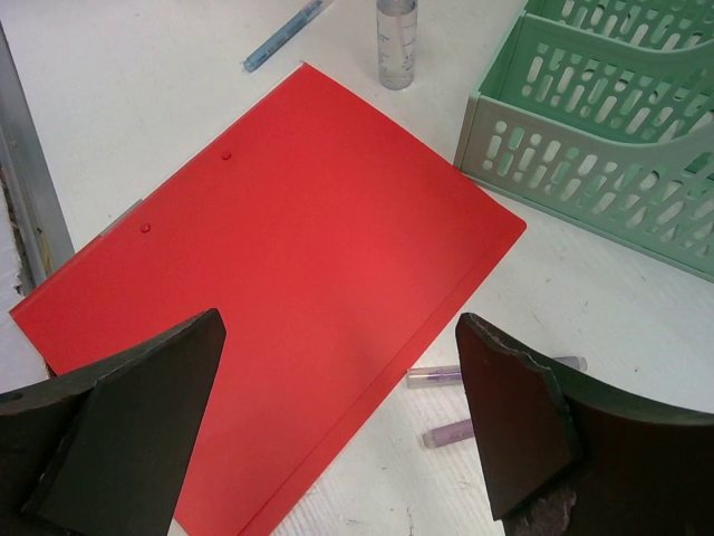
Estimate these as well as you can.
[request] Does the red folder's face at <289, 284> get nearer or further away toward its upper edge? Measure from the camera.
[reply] further away
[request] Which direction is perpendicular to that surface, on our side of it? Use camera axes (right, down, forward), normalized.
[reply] [-0.02, -0.34, -0.94]
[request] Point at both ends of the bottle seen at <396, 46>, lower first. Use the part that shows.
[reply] <396, 89> and <397, 0>
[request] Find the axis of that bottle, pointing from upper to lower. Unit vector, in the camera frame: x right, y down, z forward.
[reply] [0.07, 0.39, 0.92]
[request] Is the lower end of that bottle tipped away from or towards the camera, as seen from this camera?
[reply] away
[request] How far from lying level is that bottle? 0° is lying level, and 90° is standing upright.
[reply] 86 degrees
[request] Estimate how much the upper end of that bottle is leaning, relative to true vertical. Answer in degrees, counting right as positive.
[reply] -2
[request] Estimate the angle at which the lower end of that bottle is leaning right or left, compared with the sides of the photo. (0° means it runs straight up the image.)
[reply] left by 1 degree
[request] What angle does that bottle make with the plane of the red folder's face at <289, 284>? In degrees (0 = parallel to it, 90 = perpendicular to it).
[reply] 86 degrees
